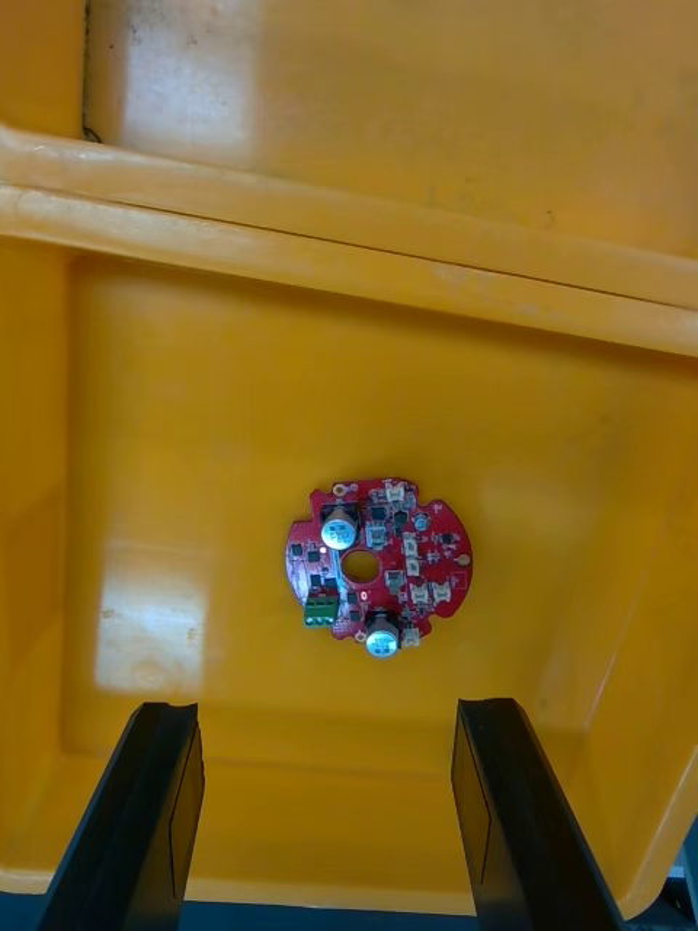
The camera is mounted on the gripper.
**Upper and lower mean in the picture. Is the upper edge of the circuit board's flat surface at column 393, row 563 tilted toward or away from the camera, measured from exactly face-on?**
Toward.

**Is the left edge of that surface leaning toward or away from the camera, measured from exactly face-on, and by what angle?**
1° away.

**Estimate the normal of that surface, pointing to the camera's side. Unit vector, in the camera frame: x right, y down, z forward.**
(-0.09, 0.36, -0.93)

